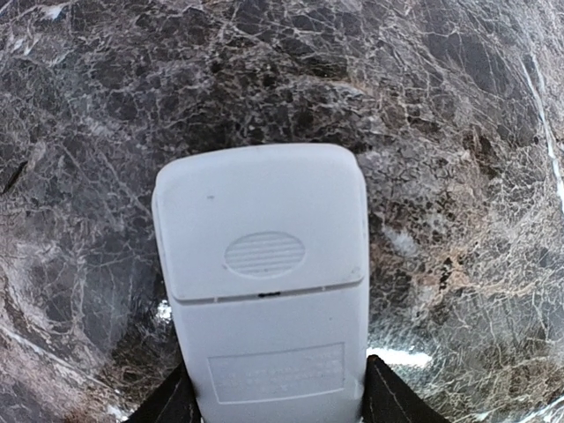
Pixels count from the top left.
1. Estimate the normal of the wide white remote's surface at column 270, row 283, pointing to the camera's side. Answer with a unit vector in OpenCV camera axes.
[0.08, 0.15, -0.99]
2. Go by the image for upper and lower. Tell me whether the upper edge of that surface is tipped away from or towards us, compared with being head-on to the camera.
Towards.
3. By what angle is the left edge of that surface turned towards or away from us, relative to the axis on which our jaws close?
4 deg towards.
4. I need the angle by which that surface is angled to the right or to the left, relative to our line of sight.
2 deg right.
